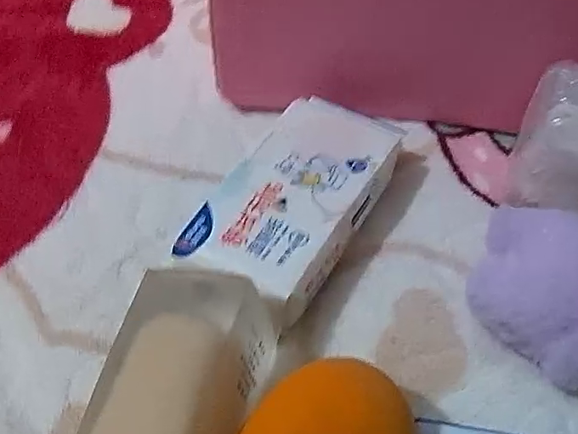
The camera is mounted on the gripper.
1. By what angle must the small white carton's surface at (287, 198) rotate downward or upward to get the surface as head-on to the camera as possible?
turn it 40° downward
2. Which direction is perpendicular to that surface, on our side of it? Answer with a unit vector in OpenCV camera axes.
x=0.02, y=-0.62, z=-0.78
